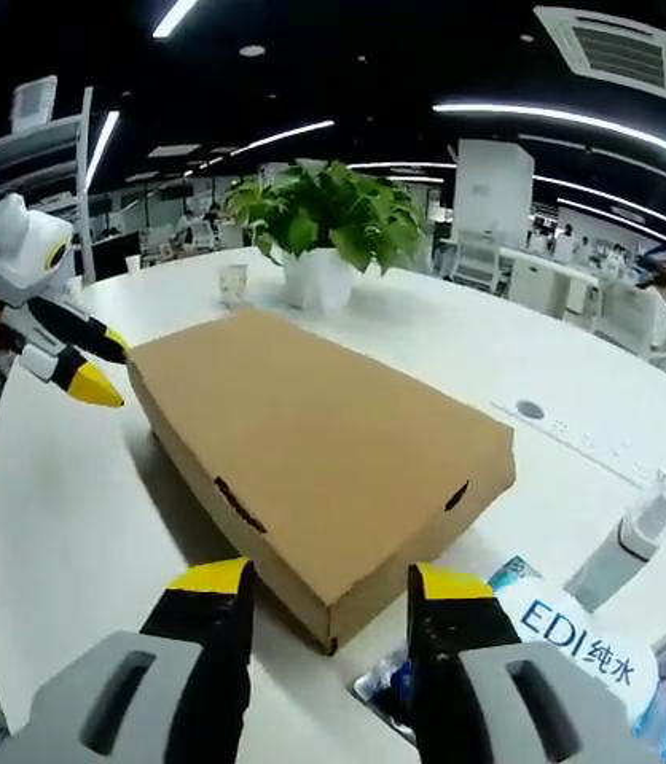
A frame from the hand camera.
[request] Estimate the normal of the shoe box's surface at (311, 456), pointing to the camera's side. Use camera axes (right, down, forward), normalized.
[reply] (0.00, -0.86, -0.51)
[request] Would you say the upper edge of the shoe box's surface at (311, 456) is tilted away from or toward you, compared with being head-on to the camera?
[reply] Away from me
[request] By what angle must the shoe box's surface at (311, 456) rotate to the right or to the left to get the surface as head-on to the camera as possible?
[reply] Turn it to the right by 3 deg
